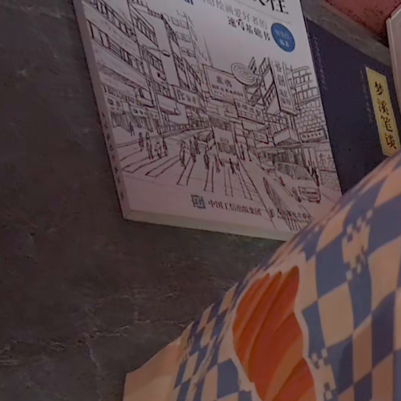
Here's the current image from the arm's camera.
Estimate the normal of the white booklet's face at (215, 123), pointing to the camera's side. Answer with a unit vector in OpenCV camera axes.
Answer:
[0.45, -0.46, -0.77]
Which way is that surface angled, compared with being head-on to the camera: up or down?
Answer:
Up.
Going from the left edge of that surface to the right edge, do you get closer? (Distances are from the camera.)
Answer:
No.
